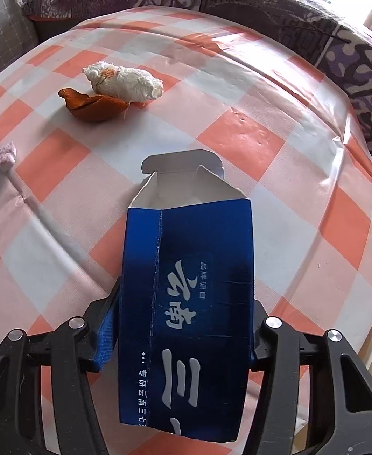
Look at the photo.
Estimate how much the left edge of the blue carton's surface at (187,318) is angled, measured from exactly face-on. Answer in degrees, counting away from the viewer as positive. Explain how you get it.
Normal (right, down, forward): (-0.14, -0.31, -0.94)
Result: 8
